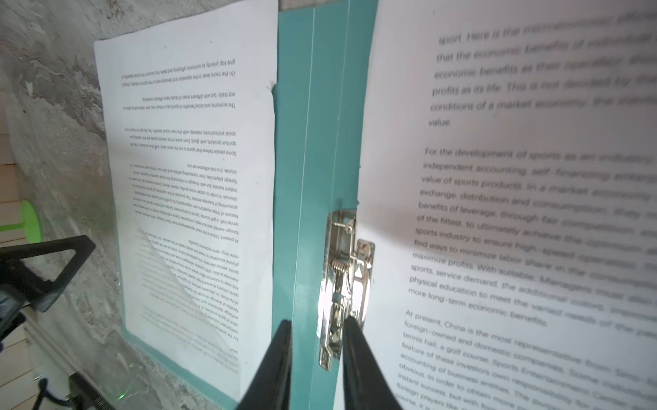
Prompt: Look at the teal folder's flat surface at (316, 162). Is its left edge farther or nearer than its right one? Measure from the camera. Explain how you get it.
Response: Normal (right, down, forward): (-0.35, 0.17, -0.92)
Result: farther

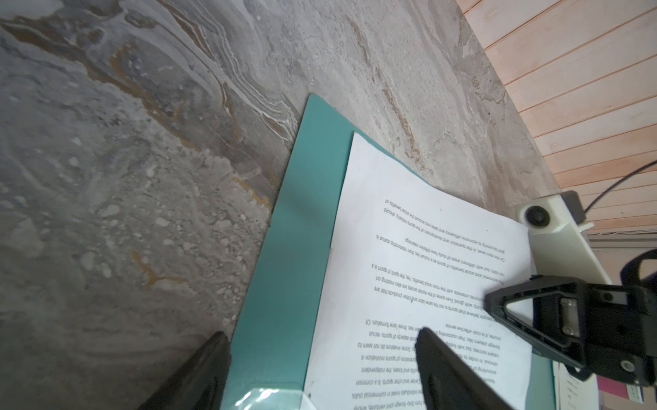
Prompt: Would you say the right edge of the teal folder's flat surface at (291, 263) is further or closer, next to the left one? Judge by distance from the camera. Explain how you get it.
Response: Normal (right, down, forward): (0.58, -0.14, -0.80)
Result: further

